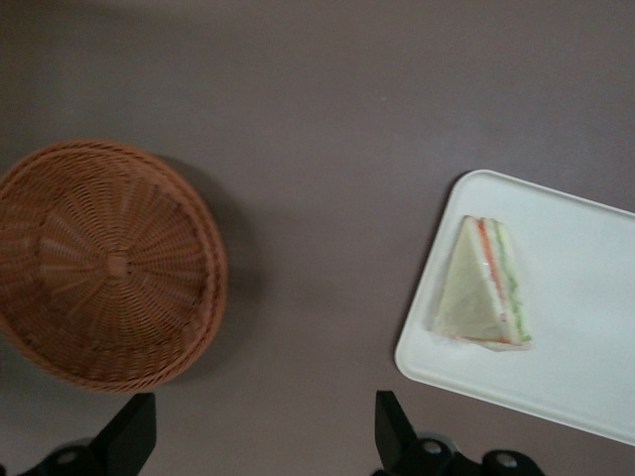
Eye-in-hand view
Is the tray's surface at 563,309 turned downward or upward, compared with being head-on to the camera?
Down.

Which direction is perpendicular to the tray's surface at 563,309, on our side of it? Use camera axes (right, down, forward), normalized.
[-0.06, 0.14, -0.99]

